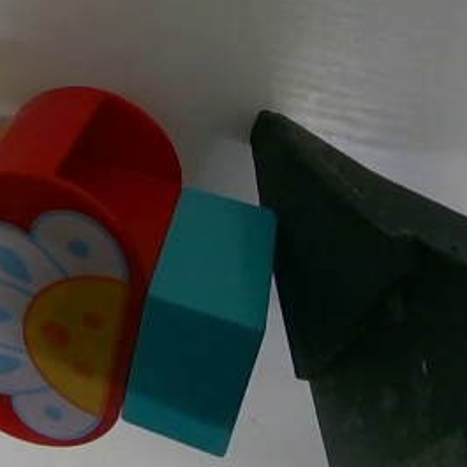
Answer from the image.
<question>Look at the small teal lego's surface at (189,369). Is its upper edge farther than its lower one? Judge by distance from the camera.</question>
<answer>No</answer>
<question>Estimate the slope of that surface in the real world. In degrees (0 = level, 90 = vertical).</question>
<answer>14°</answer>
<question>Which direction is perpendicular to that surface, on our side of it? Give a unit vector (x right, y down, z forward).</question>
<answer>[-0.08, 0.56, -0.82]</answer>
